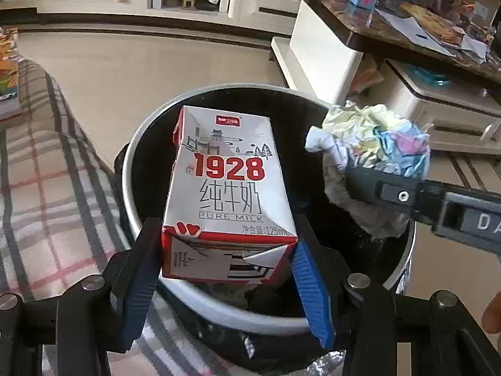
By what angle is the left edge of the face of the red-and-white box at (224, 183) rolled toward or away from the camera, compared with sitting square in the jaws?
toward by 6°
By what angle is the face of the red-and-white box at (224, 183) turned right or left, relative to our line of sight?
right by 9°
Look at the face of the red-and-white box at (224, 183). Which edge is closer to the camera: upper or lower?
lower
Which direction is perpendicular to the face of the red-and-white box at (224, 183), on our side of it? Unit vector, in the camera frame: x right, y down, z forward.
x=0.16, y=-0.69, z=-0.71
